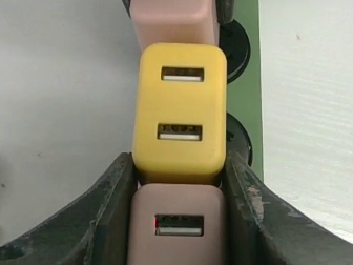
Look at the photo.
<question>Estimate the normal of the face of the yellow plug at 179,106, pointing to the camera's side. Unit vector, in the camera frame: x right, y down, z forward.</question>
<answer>(-0.03, -0.34, -0.94)</answer>
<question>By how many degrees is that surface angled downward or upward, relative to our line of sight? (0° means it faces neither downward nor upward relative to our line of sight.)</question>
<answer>23 degrees up</answer>
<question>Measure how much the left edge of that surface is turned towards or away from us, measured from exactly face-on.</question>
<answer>2 degrees away</answer>
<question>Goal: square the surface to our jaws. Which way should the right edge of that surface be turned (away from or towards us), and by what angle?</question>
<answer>turn it 1 degree away from us</answer>
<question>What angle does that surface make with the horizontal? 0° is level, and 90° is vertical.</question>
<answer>4 degrees</answer>
